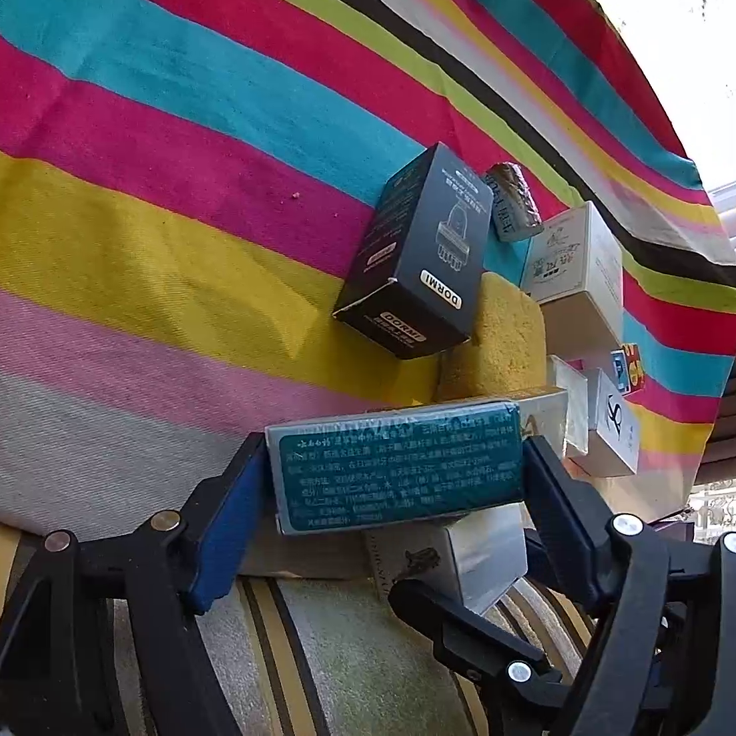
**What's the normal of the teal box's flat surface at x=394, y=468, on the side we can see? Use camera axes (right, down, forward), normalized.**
[0.01, -0.09, -1.00]

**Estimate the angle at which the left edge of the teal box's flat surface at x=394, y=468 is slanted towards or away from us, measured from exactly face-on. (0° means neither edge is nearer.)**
4 deg towards us

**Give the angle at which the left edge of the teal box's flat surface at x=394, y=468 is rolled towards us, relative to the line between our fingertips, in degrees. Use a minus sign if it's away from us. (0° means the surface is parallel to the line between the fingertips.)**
3

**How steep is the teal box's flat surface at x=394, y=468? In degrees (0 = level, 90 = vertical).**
36 deg

